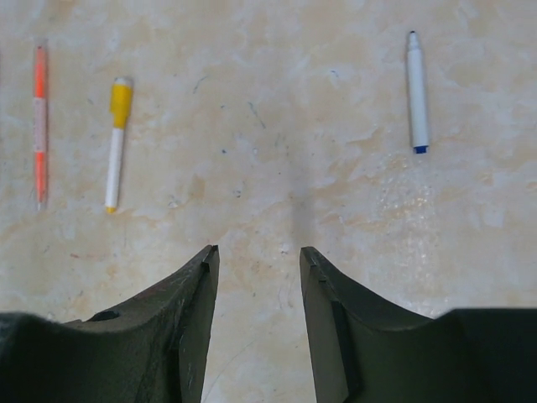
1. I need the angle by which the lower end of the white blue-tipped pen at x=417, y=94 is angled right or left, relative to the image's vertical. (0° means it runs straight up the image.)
4 deg right
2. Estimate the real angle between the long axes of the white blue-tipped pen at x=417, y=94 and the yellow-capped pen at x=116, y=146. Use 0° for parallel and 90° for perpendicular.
17 deg
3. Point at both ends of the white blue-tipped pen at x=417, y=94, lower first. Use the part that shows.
x=421, y=153 and x=413, y=30
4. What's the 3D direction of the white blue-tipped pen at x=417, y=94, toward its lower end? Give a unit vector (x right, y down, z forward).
(0.07, 1.00, 0.02)
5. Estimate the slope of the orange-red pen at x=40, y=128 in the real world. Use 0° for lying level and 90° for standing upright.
0 deg
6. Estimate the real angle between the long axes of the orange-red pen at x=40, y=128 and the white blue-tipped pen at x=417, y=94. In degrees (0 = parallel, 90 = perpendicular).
8 deg
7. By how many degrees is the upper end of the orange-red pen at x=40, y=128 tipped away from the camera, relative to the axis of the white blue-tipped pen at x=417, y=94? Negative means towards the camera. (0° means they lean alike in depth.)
-7
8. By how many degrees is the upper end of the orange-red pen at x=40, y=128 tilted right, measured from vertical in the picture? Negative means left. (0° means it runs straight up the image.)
0
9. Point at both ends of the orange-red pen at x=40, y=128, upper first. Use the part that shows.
x=39, y=40 and x=40, y=209
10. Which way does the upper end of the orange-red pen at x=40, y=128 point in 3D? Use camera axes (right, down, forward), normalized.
(0.05, -1.00, -0.08)
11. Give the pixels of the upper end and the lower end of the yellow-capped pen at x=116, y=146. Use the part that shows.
x=124, y=76 and x=110, y=212
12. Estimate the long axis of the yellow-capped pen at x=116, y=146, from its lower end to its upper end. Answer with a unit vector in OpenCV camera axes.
(0.18, -0.97, -0.17)
